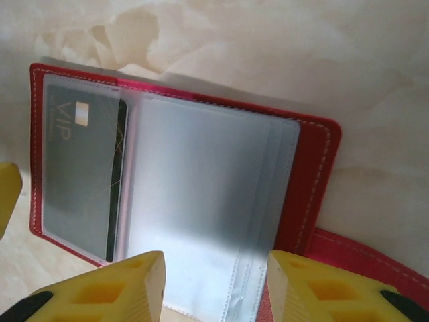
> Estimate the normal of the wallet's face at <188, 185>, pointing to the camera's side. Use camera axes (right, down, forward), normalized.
x=-0.35, y=0.20, z=-0.92
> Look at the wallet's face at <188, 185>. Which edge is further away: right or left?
left
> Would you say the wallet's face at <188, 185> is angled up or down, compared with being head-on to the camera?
down
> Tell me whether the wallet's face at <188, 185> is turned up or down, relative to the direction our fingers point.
up
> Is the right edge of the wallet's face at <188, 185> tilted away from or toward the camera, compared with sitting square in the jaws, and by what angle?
21 degrees toward
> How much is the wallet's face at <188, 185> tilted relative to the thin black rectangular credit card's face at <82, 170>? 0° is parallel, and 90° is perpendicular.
4 degrees
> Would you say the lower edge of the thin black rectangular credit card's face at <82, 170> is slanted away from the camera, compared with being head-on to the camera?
yes
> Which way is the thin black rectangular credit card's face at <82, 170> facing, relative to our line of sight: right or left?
left
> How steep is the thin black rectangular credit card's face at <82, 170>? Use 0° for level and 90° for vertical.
2 degrees
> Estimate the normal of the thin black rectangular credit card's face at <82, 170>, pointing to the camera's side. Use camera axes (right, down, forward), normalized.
x=-0.40, y=0.14, z=-0.91
